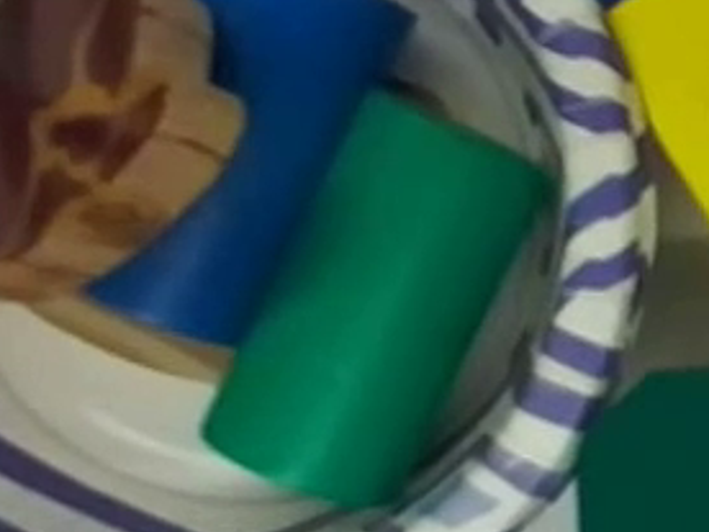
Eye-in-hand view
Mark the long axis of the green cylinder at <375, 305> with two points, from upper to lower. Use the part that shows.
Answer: <462, 127> and <286, 488>
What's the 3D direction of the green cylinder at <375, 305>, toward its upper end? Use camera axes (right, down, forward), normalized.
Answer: x=0.41, y=-0.90, z=-0.10
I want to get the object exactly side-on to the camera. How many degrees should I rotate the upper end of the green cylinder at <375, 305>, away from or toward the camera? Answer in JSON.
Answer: {"turn": "away", "degrees": 7}
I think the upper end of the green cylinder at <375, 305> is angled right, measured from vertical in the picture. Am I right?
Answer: yes
